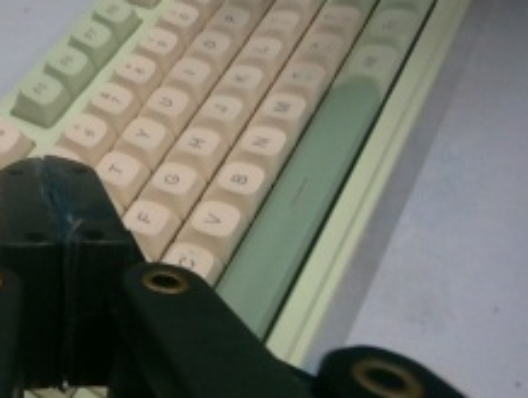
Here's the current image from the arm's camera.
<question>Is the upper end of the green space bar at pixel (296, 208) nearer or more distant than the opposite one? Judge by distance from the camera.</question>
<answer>more distant</answer>
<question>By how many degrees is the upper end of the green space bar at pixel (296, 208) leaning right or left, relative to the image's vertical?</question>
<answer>right by 28 degrees</answer>
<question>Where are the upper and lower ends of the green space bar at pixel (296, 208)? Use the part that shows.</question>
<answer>(366, 78) and (234, 324)</answer>
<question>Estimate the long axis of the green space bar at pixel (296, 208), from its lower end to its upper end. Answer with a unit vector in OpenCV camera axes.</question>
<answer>(0.36, -0.69, 0.63)</answer>
